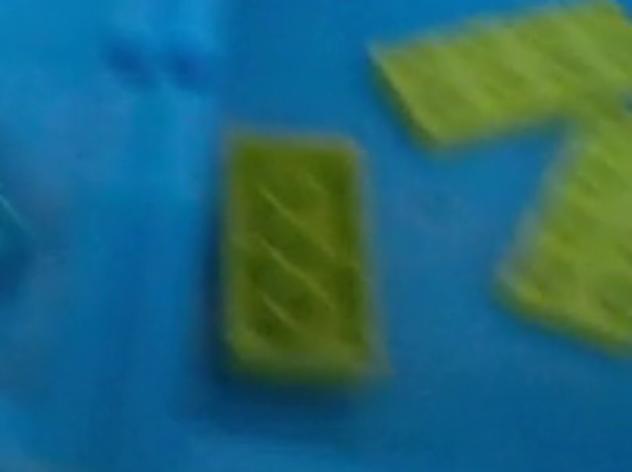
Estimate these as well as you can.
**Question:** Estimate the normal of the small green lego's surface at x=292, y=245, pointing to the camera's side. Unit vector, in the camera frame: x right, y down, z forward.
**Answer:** (0.28, -0.43, -0.86)

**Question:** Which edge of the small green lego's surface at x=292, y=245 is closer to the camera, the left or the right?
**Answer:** the left edge

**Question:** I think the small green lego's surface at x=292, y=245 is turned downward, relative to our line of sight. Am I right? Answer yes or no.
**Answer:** no

